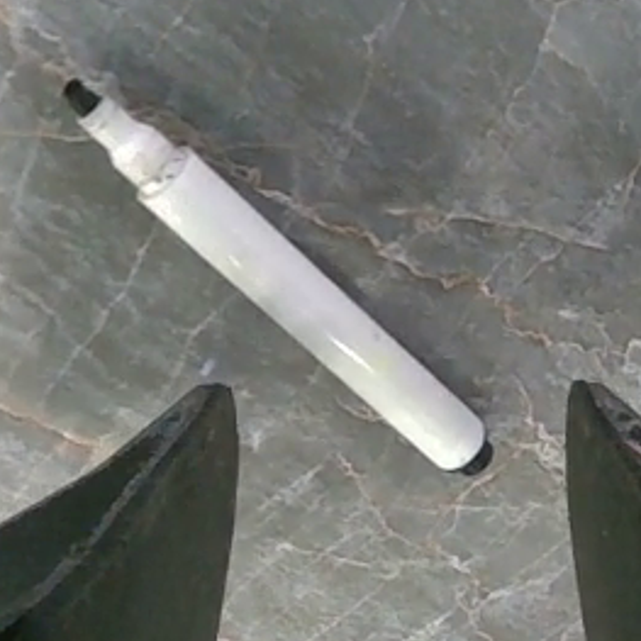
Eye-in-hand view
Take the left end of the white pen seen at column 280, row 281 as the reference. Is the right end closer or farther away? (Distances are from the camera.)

Farther away

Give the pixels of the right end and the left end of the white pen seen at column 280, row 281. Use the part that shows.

column 484, row 468 and column 67, row 85

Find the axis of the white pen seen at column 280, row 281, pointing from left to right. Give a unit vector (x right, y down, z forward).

(0.64, 0.59, 0.49)

